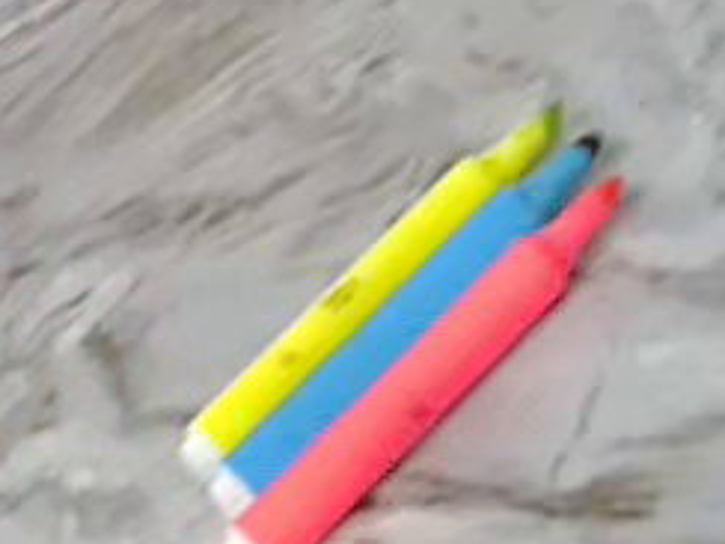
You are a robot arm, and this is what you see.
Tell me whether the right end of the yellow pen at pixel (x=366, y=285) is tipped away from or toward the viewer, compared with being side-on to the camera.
Away
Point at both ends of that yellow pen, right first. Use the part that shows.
(x=552, y=106) and (x=189, y=456)
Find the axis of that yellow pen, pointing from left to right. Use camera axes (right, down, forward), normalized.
x=0.69, y=-0.66, z=0.29
